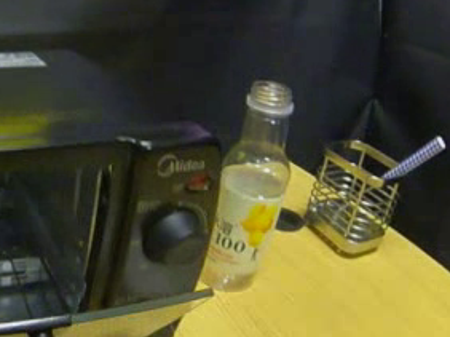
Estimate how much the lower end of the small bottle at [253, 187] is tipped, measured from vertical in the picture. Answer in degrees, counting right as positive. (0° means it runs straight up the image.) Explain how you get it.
Ends: lower [226, 291]; upper [267, 80]
Result: -11
